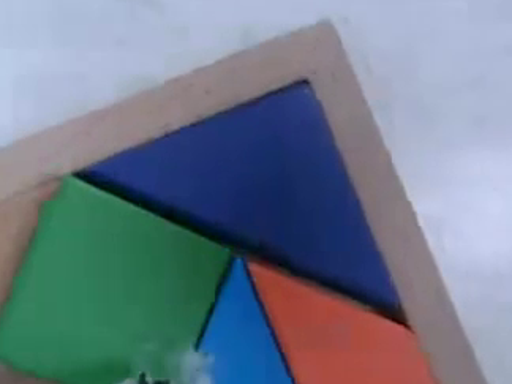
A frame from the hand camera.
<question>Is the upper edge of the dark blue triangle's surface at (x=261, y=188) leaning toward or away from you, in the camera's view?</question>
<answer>Away.</answer>
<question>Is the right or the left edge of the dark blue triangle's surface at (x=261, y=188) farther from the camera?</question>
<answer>Right.</answer>
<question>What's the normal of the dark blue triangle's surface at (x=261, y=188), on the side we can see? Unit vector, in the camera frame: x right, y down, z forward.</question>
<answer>(0.15, -0.21, -0.97)</answer>
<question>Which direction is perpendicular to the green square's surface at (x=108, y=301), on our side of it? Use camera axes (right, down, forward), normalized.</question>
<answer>(0.12, -0.17, -0.98)</answer>
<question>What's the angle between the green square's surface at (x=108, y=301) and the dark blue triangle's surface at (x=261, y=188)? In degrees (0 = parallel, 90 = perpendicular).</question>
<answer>3°.</answer>
